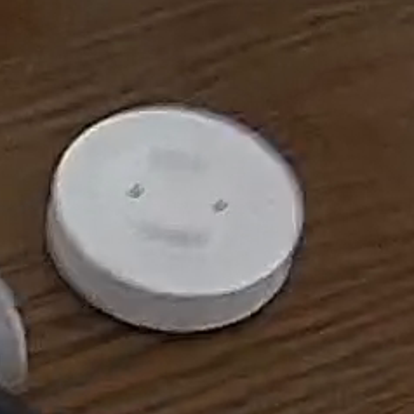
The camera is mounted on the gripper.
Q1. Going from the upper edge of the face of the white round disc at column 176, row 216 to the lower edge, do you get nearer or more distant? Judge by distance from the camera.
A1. Nearer

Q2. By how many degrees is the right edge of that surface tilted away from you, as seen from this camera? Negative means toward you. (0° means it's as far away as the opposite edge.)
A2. 13

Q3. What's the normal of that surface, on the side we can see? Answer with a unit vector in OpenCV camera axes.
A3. [0.18, -0.67, -0.72]

